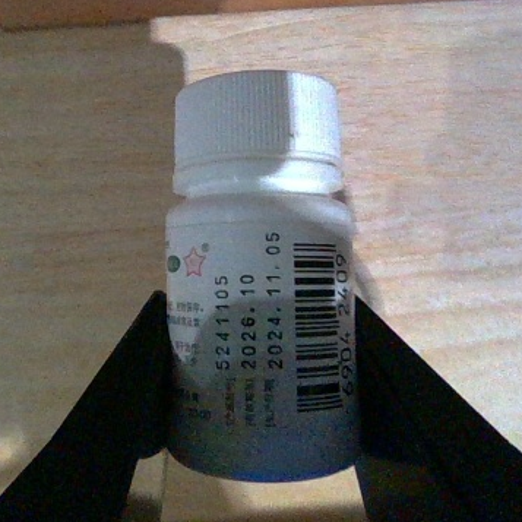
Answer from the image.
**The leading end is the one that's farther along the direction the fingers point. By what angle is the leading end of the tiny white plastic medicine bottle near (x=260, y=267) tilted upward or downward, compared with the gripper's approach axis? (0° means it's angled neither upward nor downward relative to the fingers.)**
47° upward

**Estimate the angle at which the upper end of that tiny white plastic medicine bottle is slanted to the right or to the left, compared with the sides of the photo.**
1° to the left

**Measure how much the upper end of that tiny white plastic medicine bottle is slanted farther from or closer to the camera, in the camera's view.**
5° farther from the camera

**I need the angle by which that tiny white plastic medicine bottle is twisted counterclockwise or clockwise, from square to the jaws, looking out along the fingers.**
1° counterclockwise

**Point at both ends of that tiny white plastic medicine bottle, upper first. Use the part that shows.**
(x=255, y=71) and (x=264, y=480)

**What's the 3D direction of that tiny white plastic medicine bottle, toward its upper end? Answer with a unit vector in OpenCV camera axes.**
[-0.02, -1.00, 0.09]

